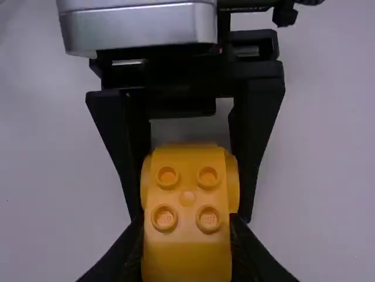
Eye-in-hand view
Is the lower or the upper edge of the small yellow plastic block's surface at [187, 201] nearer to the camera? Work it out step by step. Normal (right, down, forward): [-0.05, -0.51, -0.86]
Result: the lower edge
